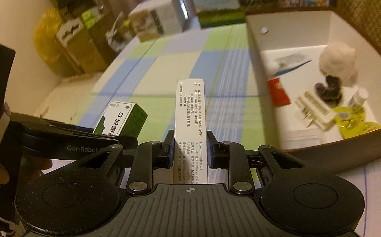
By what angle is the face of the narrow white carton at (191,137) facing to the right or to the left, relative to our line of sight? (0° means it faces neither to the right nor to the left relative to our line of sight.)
3 deg to the left
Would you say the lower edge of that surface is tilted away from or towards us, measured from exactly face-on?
towards us
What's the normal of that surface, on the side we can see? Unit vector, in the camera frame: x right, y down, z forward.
(-0.05, -0.42, -0.90)
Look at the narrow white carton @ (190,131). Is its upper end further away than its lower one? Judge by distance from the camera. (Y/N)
Y
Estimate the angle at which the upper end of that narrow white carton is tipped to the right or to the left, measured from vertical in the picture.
0 deg
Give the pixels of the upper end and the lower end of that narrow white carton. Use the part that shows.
(190,79) and (191,184)
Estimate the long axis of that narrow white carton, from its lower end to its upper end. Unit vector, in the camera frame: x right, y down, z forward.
(-0.01, -0.91, 0.42)
